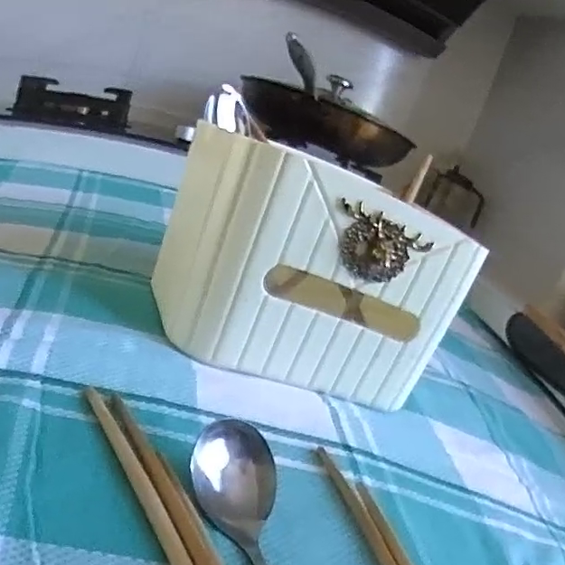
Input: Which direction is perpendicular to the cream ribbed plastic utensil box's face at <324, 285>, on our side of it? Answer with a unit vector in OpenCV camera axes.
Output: x=0.27, y=0.37, z=-0.89
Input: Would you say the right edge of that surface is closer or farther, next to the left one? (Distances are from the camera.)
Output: Farther.
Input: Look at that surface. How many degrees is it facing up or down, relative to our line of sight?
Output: Down by 24 degrees.
